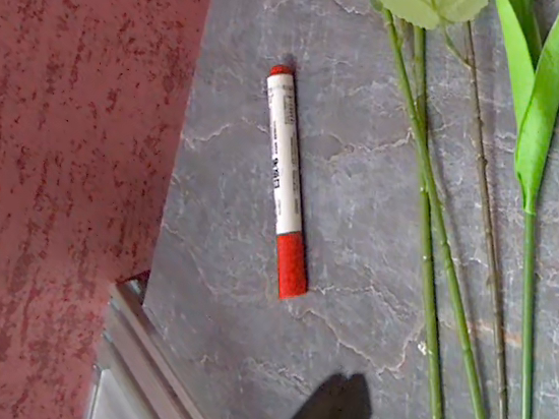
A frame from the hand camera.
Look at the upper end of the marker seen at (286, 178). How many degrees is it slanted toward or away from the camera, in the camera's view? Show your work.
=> Ends: upper (280, 64); lower (292, 298)
Axis, lower to upper (right, down, forward): [-0.09, -0.99, 0.09]
Result: 7° away.
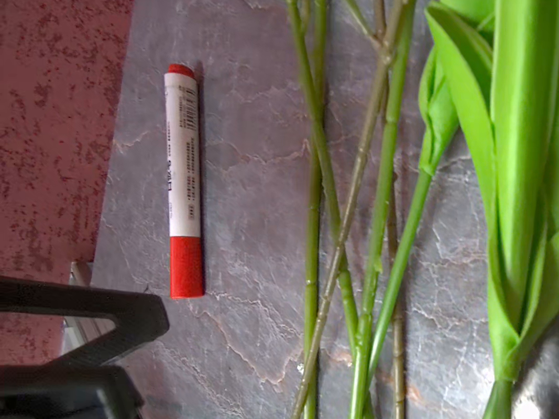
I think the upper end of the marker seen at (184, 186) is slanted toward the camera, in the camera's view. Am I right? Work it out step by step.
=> Ends: upper (181, 64); lower (187, 298)
Axis, lower to upper (right, down, forward): [0.01, -0.99, 0.16]
Result: No.
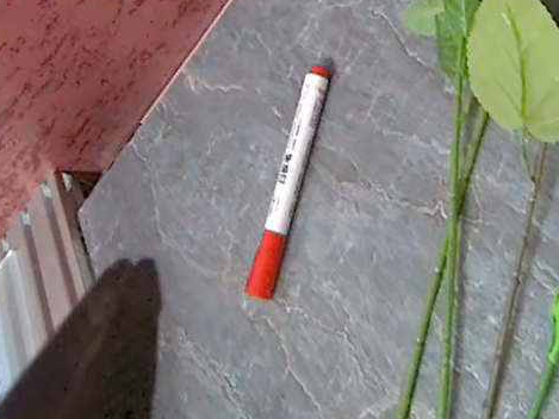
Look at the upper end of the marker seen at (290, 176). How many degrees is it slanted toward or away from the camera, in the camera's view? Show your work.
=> Ends: upper (320, 64); lower (257, 299)
Axis, lower to upper (right, down, forward): [0.28, -0.96, 0.06]
Result: 6° away.
